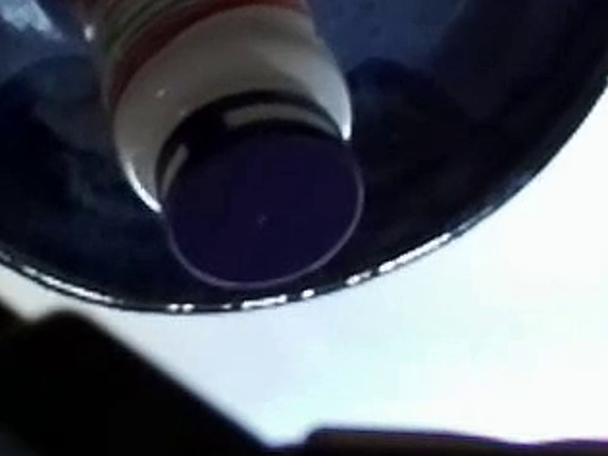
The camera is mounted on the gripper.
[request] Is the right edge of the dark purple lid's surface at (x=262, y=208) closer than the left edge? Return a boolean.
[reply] False
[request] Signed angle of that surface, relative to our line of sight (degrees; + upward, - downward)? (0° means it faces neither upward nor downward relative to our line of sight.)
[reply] -30
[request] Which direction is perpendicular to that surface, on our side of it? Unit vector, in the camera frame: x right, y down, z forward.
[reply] [0.20, 0.50, -0.84]
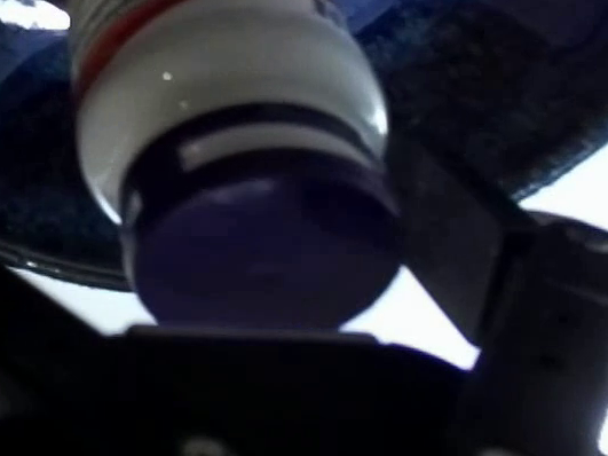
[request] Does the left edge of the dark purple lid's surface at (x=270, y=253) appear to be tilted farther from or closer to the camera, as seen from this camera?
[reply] Closer.
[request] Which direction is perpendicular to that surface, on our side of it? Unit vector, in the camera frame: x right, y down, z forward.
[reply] [0.23, 0.65, -0.73]
